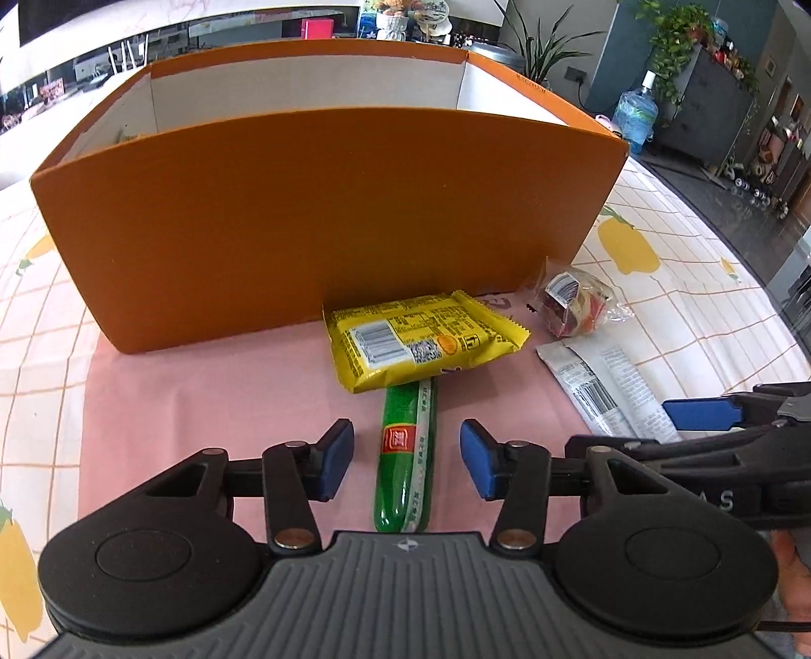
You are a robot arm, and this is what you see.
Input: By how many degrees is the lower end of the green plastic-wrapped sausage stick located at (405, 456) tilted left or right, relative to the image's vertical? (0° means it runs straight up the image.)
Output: 5 deg left
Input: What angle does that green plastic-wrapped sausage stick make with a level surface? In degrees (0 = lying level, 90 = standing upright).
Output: 2 deg
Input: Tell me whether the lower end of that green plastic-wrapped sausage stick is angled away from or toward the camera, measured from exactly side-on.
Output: toward the camera
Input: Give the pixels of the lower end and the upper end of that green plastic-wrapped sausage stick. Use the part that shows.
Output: (397, 534) and (412, 378)
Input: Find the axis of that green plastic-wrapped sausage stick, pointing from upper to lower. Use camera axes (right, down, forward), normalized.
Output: (-0.09, 0.74, -0.67)
